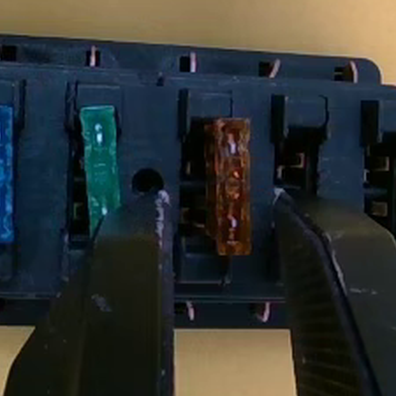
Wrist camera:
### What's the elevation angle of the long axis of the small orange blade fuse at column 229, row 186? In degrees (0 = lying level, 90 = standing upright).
8 degrees

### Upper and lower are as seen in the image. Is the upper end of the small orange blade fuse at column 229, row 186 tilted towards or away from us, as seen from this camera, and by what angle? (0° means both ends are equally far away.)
6 degrees away from us

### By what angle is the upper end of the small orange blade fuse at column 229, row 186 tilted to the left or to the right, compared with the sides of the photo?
1 degree to the left

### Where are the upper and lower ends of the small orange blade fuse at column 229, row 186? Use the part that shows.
column 227, row 118 and column 230, row 254

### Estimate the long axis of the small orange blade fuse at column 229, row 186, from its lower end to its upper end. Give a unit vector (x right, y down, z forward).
[-0.01, -1.00, 0.09]

